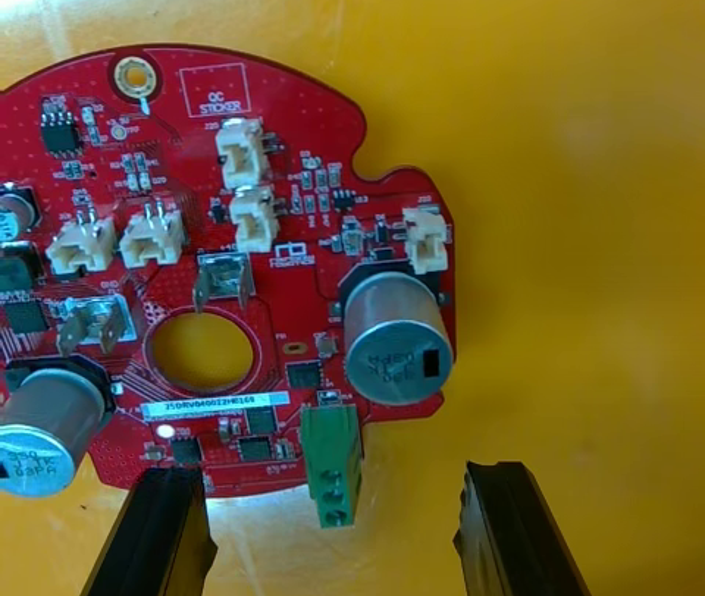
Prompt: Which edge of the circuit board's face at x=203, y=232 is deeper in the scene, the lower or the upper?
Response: lower

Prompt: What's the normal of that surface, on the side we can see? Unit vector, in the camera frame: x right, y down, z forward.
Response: x=0.06, y=0.51, z=-0.86

